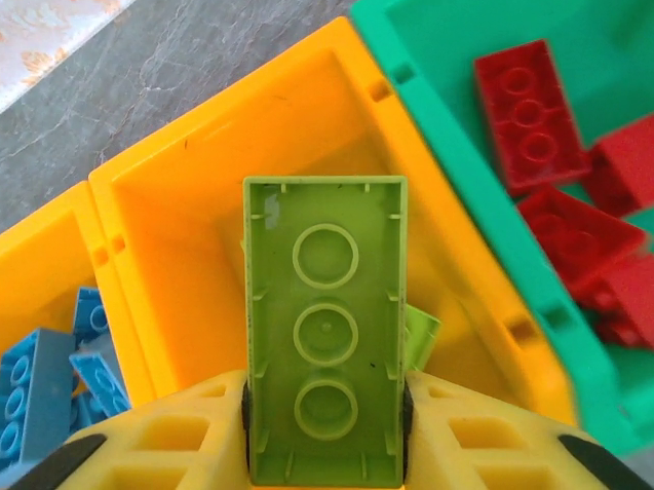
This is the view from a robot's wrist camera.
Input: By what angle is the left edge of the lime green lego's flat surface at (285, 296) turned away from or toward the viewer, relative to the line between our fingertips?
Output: away from the viewer by 1°
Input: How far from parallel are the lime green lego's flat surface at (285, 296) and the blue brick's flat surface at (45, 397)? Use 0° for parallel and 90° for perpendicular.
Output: 69°
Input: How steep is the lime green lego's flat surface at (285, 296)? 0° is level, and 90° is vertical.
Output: 17°
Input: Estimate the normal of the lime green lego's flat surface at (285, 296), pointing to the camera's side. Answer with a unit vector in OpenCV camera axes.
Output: x=-0.03, y=0.04, z=-1.00
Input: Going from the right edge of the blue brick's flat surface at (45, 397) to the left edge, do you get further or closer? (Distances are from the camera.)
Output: closer
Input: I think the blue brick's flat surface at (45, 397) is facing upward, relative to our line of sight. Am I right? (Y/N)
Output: Y
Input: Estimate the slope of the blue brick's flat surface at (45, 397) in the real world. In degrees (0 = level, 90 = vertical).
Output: 75°
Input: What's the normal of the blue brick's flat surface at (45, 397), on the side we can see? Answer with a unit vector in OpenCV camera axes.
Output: x=0.75, y=-0.53, z=-0.40
